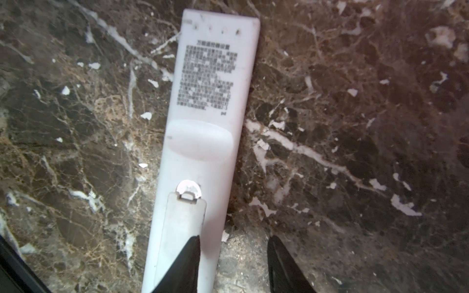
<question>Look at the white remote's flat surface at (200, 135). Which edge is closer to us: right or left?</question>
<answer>right</answer>
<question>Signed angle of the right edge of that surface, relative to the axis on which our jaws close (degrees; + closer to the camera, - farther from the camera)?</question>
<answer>6</answer>
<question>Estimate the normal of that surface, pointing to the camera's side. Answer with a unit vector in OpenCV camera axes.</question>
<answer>(-0.08, 0.01, -1.00)</answer>
